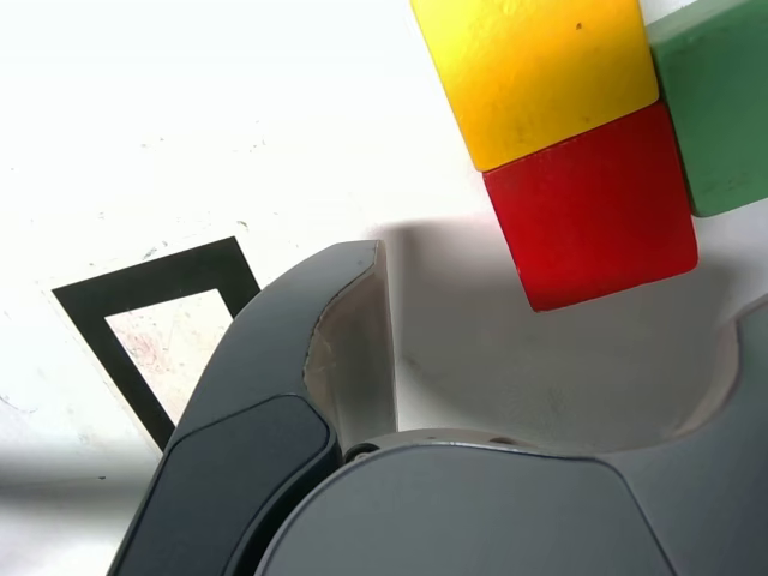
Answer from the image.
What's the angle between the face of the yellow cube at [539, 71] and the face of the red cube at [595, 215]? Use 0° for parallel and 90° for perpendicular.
2 degrees
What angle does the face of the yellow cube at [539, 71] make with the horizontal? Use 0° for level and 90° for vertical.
1 degree
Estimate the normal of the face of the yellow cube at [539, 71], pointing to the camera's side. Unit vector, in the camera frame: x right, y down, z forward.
x=-0.19, y=0.46, z=-0.87
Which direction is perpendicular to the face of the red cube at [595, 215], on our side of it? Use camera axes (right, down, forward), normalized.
x=-0.19, y=0.42, z=-0.88
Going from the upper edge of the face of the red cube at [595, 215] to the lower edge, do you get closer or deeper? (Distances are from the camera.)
deeper
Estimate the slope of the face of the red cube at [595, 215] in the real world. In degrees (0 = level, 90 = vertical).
2 degrees
